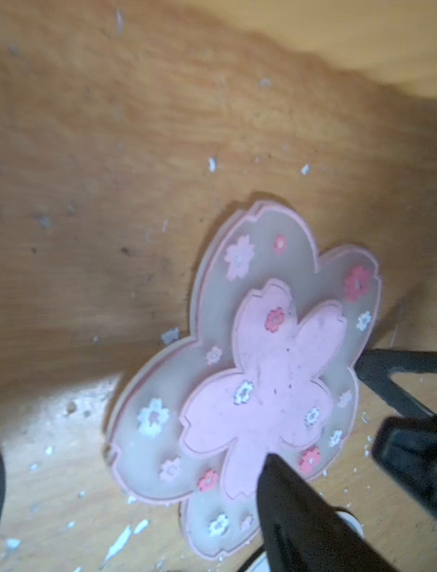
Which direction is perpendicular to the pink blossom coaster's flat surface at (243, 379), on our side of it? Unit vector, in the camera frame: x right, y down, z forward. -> (0.67, 0.23, -0.71)
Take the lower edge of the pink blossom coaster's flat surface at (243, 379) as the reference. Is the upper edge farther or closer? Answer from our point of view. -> closer
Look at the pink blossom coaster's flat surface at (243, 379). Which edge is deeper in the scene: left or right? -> right
